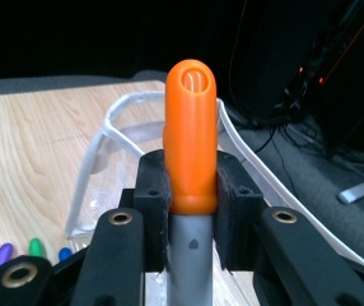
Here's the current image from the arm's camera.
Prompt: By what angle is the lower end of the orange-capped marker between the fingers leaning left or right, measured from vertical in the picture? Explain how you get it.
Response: Ends: lower <194, 214>; upper <190, 60>
Result: 1 degree right

